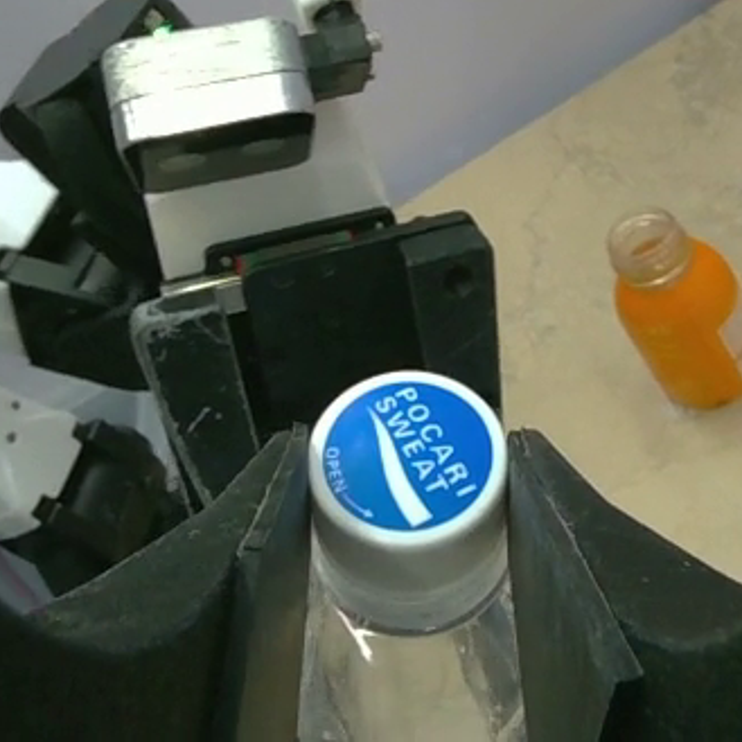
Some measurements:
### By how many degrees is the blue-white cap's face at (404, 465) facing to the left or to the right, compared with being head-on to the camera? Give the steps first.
Normal (right, down, forward): x=-0.08, y=-0.60, z=-0.80
Result: 4° to the left.

